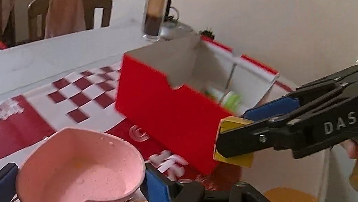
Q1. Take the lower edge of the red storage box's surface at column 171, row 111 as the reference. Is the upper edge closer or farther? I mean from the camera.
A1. Closer

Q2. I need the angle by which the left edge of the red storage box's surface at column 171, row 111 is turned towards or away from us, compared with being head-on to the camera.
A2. Away from us by 36 deg

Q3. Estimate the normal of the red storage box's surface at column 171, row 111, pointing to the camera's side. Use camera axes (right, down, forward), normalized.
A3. (-0.53, 0.29, -0.80)

